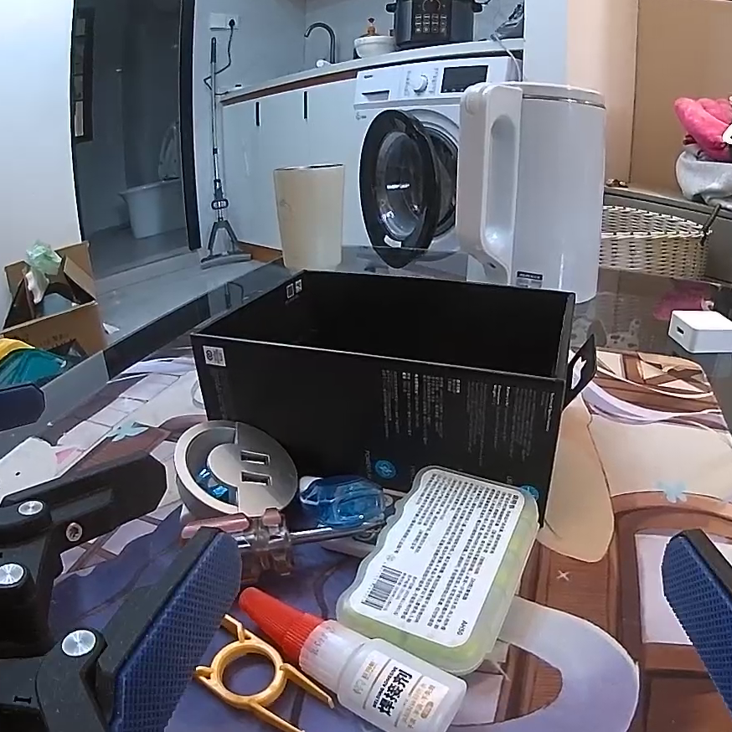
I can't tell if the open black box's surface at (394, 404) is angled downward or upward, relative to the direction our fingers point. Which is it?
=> downward
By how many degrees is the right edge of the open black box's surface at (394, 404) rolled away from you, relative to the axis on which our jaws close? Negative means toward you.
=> -14
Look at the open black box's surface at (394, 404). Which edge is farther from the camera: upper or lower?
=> the lower edge
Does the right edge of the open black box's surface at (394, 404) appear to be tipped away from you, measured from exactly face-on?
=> no
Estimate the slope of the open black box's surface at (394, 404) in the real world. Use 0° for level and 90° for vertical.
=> 89°
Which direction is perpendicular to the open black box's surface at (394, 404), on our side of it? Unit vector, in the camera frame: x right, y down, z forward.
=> [-0.38, 0.40, -0.83]
